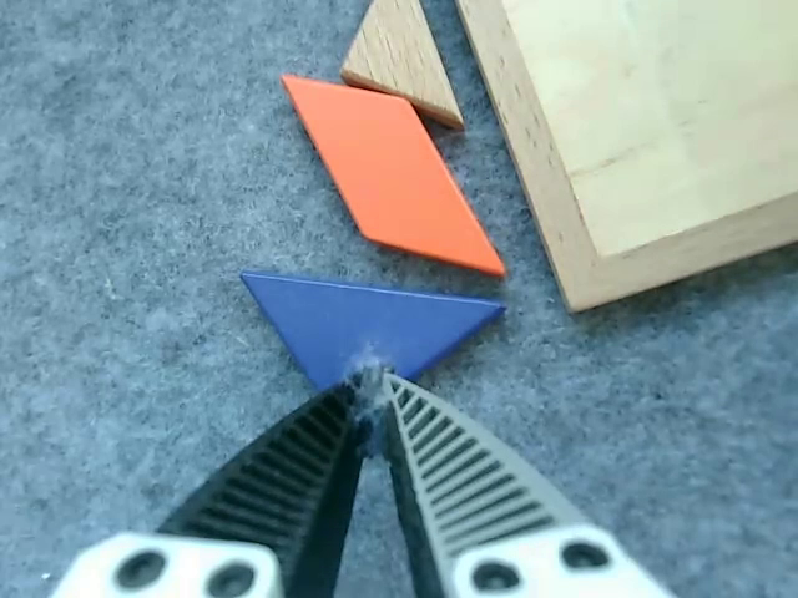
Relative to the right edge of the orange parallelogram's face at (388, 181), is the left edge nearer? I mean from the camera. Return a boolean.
False
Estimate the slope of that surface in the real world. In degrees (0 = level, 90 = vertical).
1°.
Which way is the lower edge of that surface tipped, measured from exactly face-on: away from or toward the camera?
Toward the camera.
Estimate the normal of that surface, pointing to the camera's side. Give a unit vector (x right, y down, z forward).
(-0.19, -0.08, -0.98)
